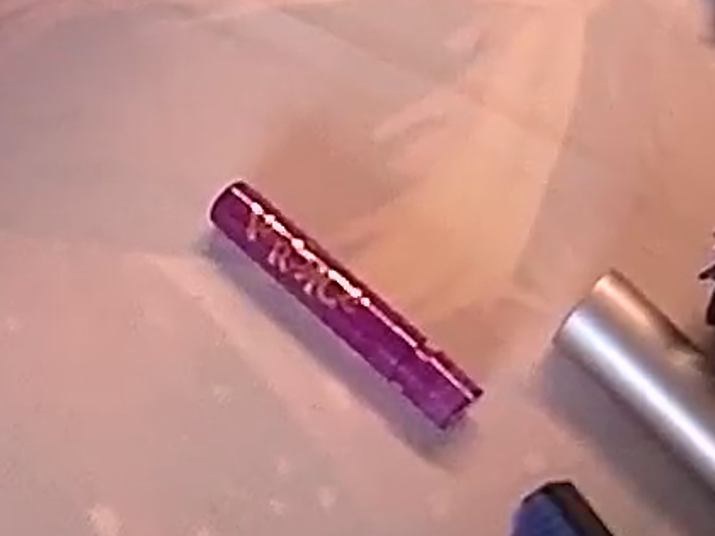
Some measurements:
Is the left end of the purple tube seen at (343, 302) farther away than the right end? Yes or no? Yes
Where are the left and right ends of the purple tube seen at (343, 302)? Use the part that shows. (220, 193) and (464, 412)
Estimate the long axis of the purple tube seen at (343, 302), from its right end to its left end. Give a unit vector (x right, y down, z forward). x=-0.74, y=-0.64, z=0.19
